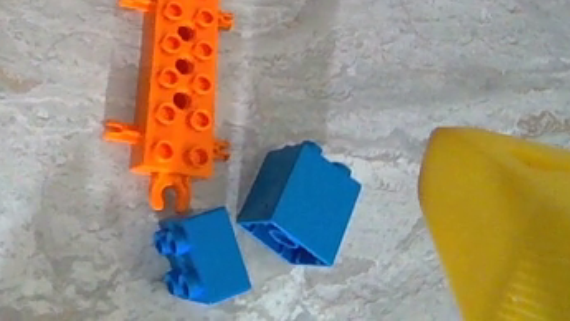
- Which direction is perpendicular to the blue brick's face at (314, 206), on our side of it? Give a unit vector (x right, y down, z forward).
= x=0.50, y=-0.14, z=-0.85
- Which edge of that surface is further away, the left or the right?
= Right.
